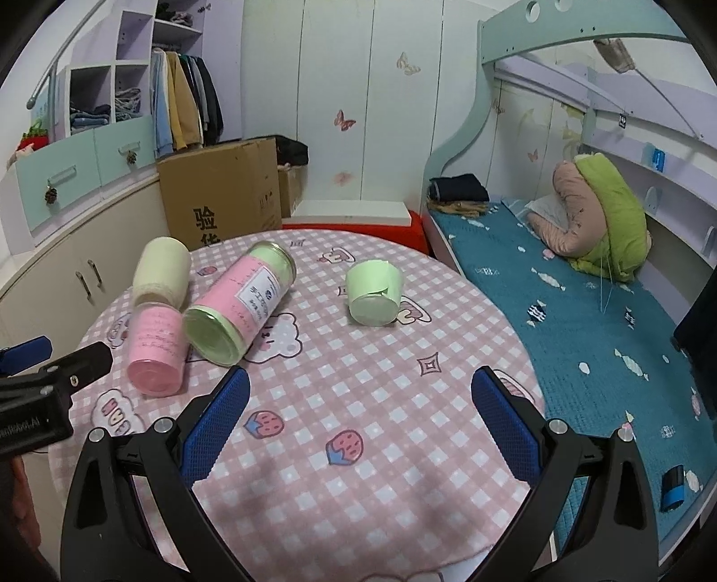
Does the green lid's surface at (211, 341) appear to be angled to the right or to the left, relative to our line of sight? left
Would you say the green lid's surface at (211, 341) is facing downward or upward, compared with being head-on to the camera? down
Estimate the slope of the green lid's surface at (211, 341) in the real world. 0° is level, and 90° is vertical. 87°
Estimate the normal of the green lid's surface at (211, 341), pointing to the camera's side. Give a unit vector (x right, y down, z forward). x=-0.20, y=0.53, z=-0.83
